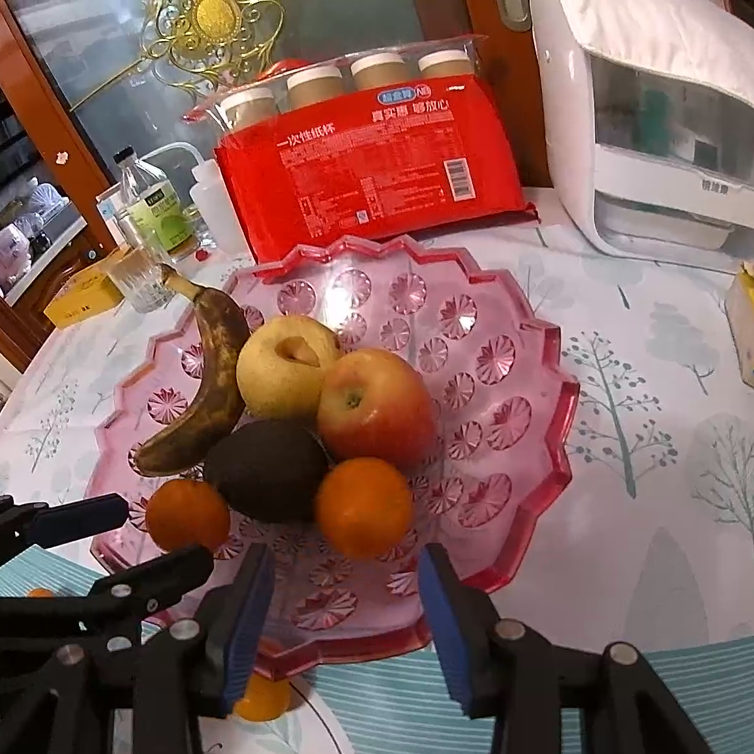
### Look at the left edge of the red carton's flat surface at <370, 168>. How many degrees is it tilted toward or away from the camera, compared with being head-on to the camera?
toward by 3 degrees

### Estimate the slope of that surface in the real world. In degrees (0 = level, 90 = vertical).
69 degrees

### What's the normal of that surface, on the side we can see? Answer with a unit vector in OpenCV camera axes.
[0.07, 0.45, -0.89]

